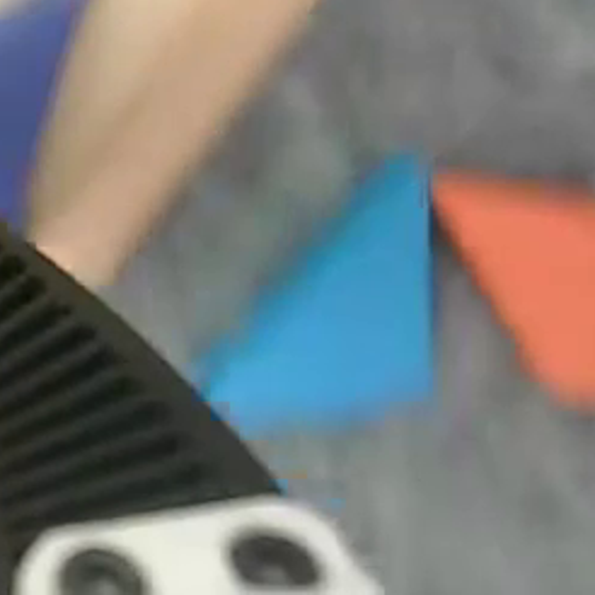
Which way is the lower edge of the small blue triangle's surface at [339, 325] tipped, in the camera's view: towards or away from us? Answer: Away.
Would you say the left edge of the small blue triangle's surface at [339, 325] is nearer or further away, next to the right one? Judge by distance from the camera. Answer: Nearer.
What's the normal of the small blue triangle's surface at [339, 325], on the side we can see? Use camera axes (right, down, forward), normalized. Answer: (0.24, 0.40, -0.89)
